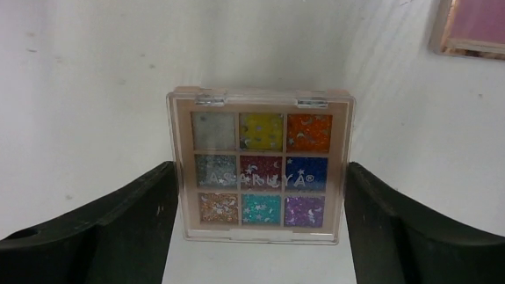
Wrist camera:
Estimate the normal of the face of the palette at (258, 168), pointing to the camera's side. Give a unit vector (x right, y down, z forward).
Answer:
[-0.08, 0.41, -0.91]
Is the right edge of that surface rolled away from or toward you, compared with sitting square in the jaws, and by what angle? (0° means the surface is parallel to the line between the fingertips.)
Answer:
Toward by 1 deg.
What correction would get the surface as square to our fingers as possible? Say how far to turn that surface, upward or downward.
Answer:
Turn it down by 28 deg.
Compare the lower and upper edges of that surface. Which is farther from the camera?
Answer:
Lower.
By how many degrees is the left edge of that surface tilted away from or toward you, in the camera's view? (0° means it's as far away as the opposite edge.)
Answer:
Away by 4 deg.
